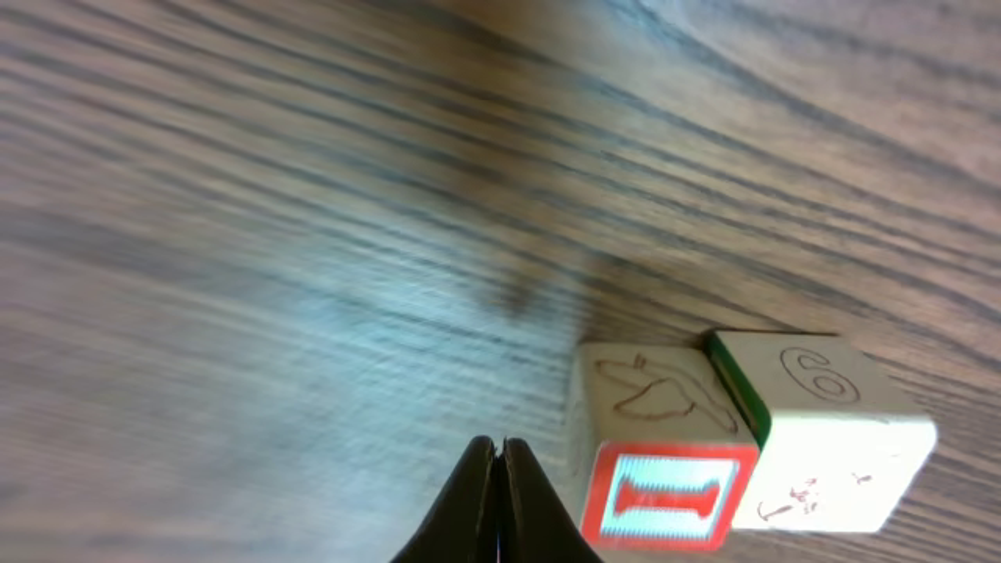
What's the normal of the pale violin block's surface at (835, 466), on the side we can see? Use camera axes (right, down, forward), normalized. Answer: [0.01, 0.43, -0.90]
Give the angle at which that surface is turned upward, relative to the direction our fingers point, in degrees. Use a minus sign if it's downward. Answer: 0
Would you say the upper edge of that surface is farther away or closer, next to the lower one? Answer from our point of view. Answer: Closer.
